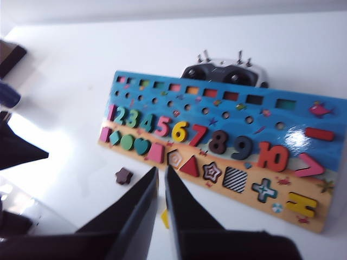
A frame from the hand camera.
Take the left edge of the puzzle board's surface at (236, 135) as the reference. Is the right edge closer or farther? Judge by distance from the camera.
closer
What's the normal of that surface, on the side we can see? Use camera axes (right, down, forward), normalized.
(-0.53, -0.14, -0.84)
